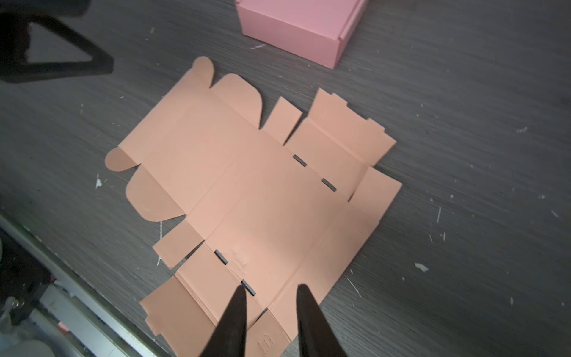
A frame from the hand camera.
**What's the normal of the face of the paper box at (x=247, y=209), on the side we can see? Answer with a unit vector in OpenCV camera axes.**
[-0.06, -0.25, -0.97]

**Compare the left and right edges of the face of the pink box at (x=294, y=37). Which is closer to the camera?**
right

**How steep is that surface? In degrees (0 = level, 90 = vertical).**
88 degrees

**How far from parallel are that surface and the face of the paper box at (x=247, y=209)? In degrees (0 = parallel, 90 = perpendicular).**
88 degrees

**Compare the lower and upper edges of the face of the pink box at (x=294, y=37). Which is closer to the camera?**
upper

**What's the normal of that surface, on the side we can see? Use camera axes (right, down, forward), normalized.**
[-0.47, 0.85, -0.22]

